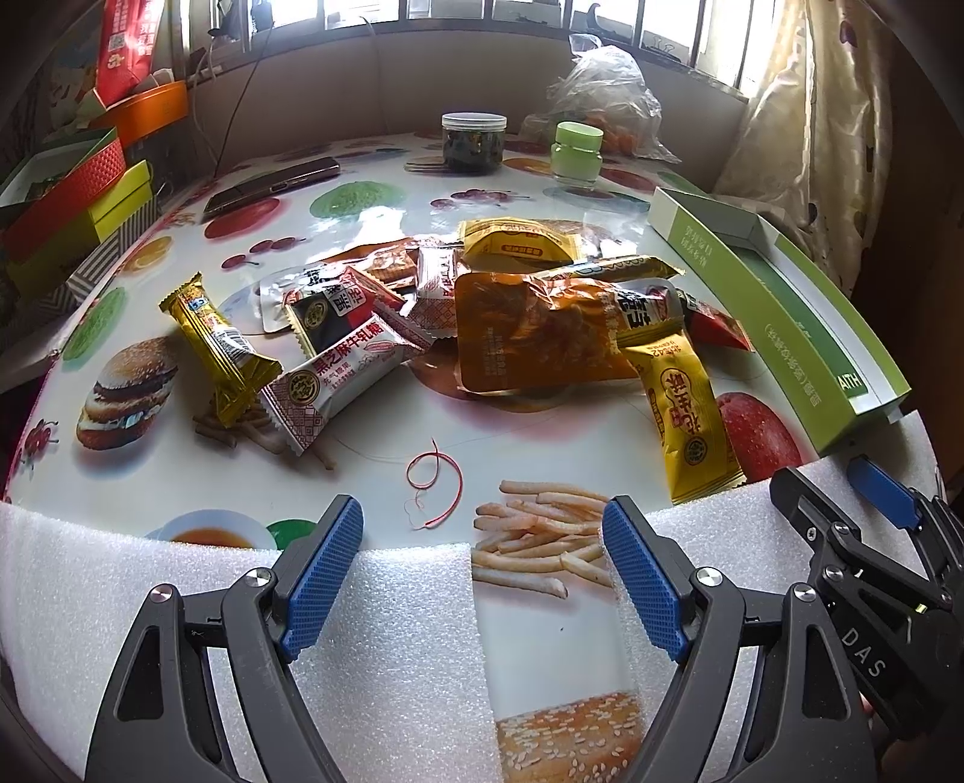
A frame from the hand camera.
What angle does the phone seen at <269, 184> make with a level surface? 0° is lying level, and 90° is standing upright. 0 degrees
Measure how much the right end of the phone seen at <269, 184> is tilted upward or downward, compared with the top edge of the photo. 20 degrees up
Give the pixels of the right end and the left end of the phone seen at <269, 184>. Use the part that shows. <338, 163> and <201, 212>
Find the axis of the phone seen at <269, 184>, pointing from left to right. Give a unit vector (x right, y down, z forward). x=0.86, y=-0.37, z=0.35
